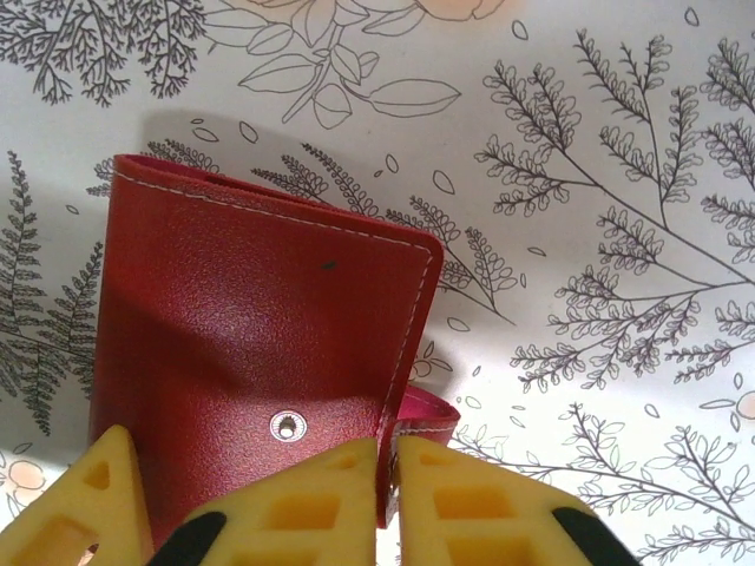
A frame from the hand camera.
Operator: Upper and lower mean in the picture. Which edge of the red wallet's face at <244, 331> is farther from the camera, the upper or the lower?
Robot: the lower edge
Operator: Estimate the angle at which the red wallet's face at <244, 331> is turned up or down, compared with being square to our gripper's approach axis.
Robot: up by 9 degrees
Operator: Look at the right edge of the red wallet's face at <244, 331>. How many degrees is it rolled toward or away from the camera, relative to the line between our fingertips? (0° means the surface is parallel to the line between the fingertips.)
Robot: away from the camera by 3 degrees
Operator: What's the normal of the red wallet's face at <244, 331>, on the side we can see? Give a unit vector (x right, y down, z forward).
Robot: x=0.04, y=0.27, z=-0.96
